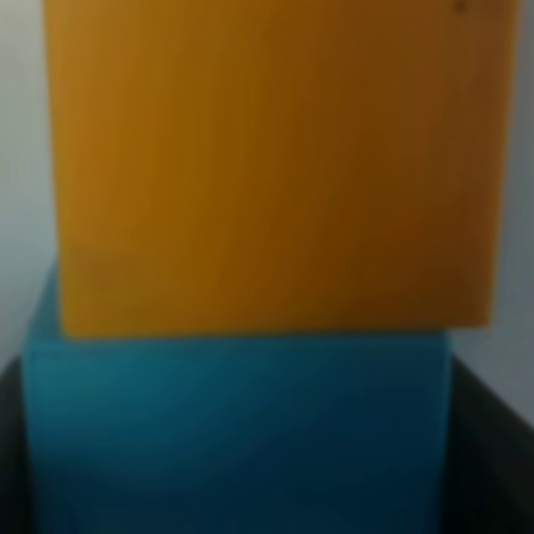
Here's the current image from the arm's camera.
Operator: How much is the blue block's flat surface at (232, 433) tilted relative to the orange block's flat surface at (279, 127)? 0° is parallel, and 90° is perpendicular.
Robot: 3 degrees.
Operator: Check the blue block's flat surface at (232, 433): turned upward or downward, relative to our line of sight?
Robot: Down.
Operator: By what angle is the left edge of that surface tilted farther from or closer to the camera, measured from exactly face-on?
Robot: Closer by 3 degrees.
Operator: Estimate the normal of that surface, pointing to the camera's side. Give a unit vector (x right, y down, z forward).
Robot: x=0.09, y=0.39, z=-0.92
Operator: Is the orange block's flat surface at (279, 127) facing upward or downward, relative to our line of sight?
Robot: Down.
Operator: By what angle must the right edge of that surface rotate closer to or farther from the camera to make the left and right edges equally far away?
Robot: Turn it closer to the camera by 7 degrees.
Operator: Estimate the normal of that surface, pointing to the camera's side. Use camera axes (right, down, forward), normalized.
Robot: x=0.11, y=0.43, z=-0.90
